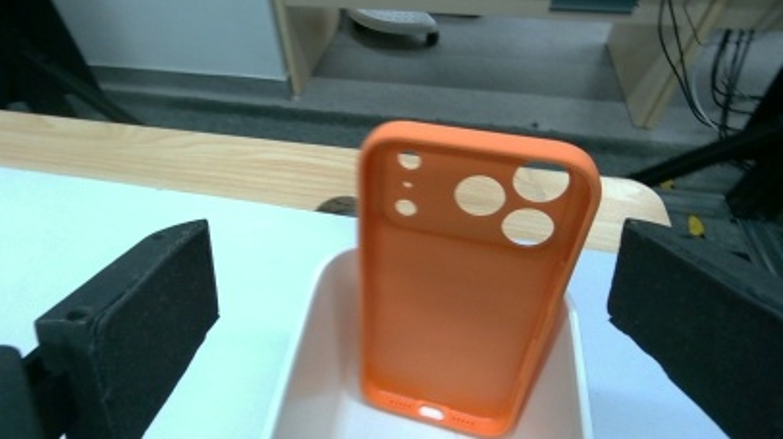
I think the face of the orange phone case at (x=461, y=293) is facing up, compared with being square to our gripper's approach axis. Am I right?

No.

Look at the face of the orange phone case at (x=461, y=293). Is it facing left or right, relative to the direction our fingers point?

Left.

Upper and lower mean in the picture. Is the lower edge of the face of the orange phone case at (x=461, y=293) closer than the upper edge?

No.

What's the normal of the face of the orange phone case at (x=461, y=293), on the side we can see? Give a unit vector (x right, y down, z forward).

[-0.26, 0.56, -0.79]

